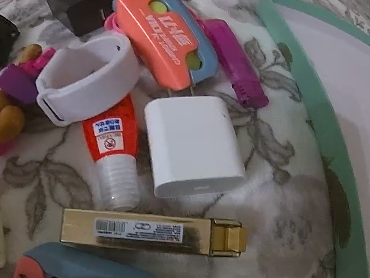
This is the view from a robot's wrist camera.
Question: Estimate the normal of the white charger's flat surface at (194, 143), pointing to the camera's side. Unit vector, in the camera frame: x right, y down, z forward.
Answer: [0.10, -0.45, -0.89]

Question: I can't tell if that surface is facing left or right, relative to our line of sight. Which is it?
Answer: right

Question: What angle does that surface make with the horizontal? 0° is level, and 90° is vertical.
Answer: 3°

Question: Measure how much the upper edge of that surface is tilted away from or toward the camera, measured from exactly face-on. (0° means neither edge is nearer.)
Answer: 26° away

